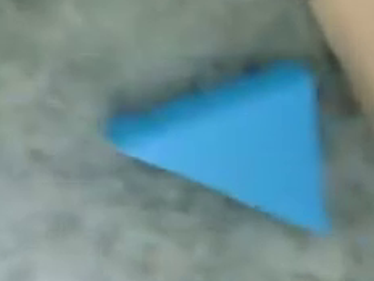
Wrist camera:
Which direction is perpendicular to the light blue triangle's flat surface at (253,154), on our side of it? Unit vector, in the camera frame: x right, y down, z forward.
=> [0.42, 0.44, -0.79]
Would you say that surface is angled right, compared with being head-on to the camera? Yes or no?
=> Yes.
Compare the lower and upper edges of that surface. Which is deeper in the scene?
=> Lower.
